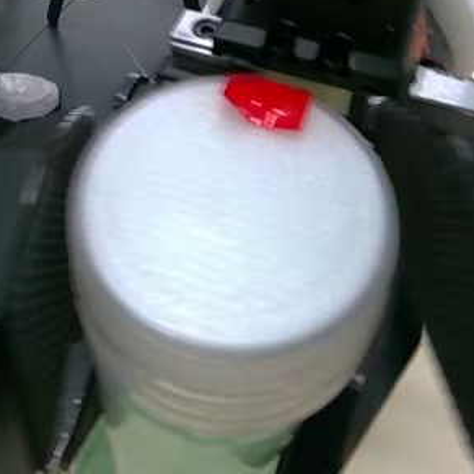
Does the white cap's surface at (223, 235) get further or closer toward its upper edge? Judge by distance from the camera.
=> Further.
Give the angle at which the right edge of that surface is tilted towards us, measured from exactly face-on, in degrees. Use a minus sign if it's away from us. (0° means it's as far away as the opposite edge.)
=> -7
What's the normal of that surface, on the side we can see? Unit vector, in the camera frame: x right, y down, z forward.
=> [0.13, -0.49, -0.87]
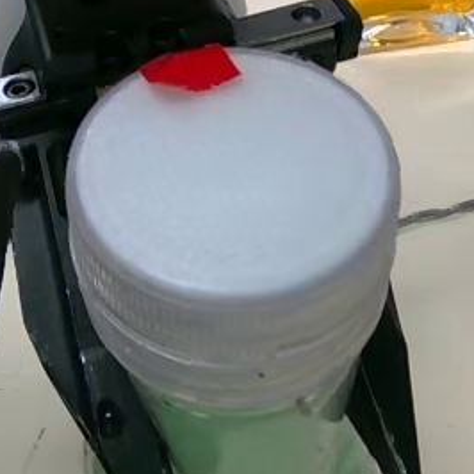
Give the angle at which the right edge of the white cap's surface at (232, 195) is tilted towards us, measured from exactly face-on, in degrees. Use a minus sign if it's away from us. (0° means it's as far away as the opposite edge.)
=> 1
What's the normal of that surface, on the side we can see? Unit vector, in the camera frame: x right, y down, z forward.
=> [0.00, -0.57, -0.82]
